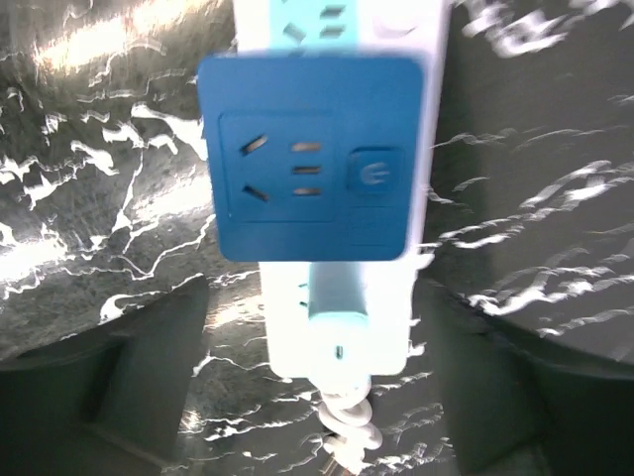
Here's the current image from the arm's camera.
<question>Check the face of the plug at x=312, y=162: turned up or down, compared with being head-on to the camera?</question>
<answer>down</answer>
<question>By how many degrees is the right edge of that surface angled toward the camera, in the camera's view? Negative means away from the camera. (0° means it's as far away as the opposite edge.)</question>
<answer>1</answer>
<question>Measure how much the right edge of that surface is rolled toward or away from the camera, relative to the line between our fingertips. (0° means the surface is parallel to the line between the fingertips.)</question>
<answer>0 deg</answer>
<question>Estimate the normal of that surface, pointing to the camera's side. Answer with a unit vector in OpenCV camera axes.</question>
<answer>x=0.00, y=0.43, z=-0.90</answer>
